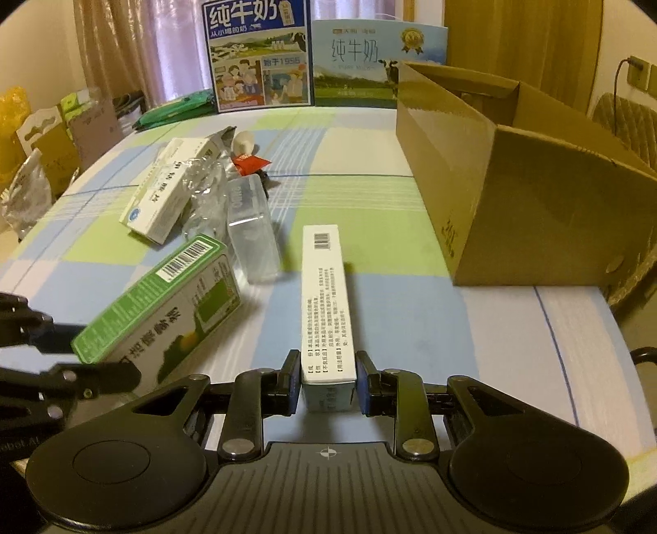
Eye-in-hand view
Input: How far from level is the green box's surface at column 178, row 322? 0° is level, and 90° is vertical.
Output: 86°.
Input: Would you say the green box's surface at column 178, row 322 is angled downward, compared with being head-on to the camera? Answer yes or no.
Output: Yes.
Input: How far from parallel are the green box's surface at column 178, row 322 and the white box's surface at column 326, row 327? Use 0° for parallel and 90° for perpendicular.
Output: 87°.
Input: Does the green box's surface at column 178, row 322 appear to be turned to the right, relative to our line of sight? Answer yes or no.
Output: Yes.
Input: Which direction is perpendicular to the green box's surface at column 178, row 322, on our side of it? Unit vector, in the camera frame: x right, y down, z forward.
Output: (0.85, 0.30, -0.44)
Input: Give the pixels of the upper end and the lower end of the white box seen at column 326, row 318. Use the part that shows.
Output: column 321, row 225 and column 331, row 411
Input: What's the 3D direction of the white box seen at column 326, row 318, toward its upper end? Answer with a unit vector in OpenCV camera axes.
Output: (-0.05, -0.68, 0.73)
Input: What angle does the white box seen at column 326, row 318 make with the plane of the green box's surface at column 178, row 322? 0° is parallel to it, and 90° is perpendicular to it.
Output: 34°.
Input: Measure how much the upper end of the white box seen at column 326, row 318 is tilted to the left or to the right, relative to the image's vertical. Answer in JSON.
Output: {"direction": "left", "degrees": 3}
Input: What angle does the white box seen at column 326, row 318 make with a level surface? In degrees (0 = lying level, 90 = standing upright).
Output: 1°.
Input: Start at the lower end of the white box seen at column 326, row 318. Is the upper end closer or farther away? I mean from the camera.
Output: Farther away.
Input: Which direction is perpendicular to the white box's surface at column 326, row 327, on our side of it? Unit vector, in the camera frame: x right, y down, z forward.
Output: (-0.04, -0.73, -0.68)
